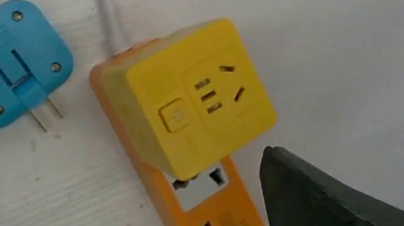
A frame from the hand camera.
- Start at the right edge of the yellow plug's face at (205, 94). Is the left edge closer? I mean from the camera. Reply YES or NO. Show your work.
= Normal (right, down, forward): (0.39, 0.04, -0.92)
Result: YES
